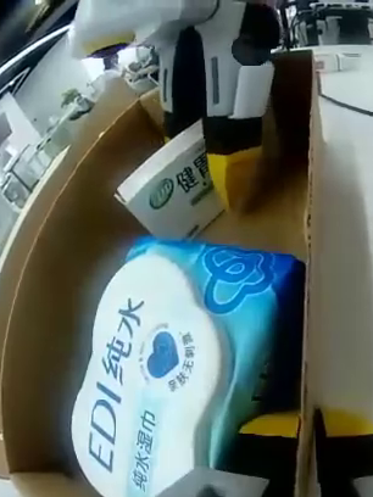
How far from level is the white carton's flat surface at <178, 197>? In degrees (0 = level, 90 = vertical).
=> 86°
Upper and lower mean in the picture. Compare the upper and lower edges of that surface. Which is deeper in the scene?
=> lower
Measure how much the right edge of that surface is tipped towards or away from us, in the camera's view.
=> 25° away
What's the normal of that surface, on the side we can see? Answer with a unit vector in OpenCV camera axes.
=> (0.45, 0.45, -0.77)
